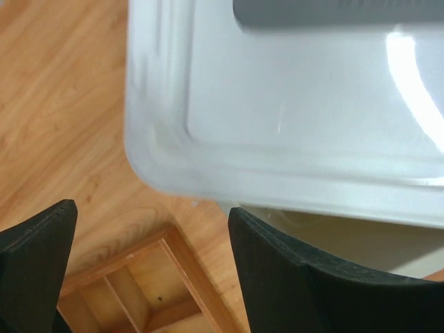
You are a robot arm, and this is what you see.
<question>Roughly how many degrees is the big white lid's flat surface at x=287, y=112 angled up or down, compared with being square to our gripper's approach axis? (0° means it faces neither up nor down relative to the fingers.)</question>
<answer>39° up.</answer>
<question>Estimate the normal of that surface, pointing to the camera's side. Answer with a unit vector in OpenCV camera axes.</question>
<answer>x=-0.11, y=0.16, z=-0.98</answer>
